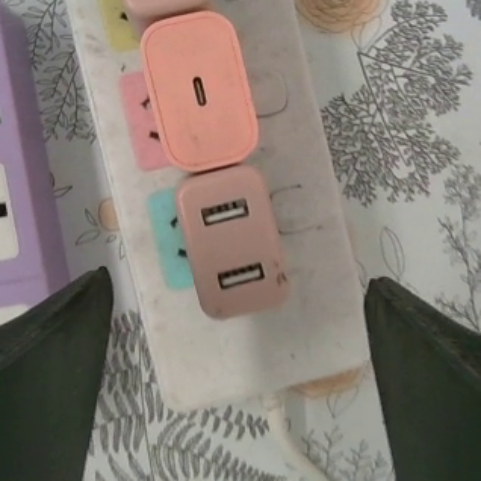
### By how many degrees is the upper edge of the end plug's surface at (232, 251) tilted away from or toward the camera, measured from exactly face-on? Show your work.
Normal (right, down, forward): (0.10, 0.10, -0.99)
Result: 7 degrees toward the camera

